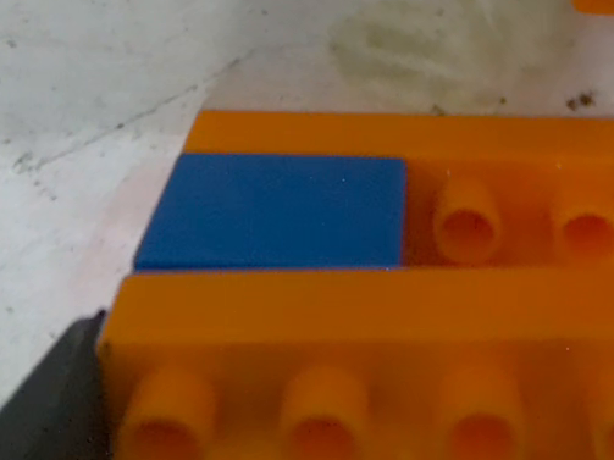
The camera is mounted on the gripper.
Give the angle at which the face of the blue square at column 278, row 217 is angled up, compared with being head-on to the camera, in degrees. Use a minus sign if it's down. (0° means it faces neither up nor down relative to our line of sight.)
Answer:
49
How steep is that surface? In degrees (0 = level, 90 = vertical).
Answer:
88 degrees
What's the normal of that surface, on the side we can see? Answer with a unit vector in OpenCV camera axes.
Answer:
x=-0.06, y=-0.75, z=-0.66
